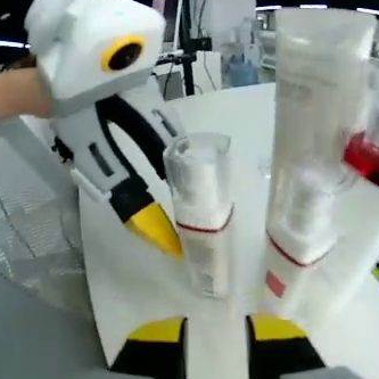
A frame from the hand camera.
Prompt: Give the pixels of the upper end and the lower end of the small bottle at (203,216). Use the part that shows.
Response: (194,133) and (213,298)

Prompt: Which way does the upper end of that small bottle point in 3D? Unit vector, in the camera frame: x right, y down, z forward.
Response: [-0.12, -0.86, -0.50]

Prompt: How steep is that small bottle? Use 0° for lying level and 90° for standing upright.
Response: 84°

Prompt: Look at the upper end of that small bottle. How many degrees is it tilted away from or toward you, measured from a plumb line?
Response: 6° away

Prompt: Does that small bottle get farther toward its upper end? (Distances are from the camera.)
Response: No

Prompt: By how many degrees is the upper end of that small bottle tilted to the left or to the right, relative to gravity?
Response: 1° right

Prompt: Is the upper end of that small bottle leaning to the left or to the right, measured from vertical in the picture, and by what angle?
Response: 7° left

